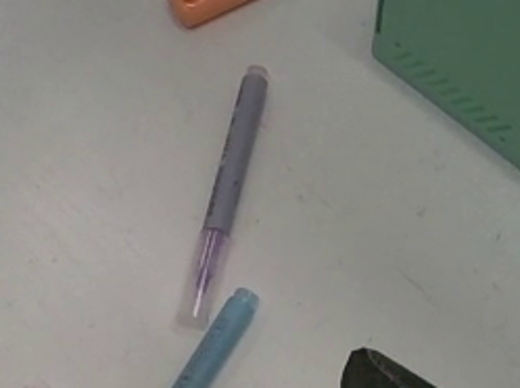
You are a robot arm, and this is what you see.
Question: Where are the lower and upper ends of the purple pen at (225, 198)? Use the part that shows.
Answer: (191, 325) and (259, 67)

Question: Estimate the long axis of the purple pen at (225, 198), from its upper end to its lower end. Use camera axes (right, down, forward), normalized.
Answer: (-0.22, 0.88, -0.42)

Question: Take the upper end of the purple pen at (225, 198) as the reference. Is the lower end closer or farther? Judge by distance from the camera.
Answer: closer

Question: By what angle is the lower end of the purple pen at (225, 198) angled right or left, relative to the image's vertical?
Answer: left by 15°

